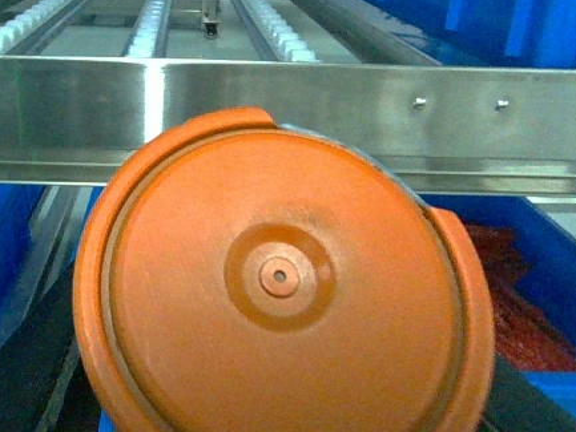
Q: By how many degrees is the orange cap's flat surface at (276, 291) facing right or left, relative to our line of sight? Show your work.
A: Normal (right, down, forward): x=0.24, y=-0.04, z=-0.97
Result: Right by 12°
